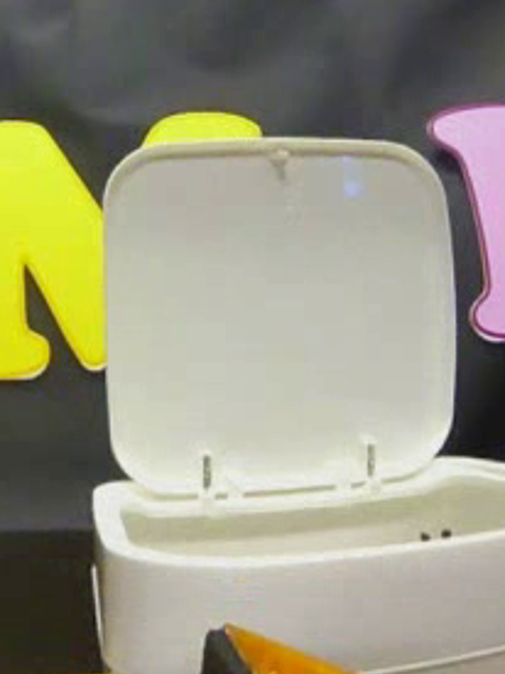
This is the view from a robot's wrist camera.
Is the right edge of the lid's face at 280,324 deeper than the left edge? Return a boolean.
true
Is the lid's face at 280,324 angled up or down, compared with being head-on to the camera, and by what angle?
0 deg
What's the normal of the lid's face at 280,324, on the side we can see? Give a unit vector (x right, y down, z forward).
(0.19, 0.01, -0.98)
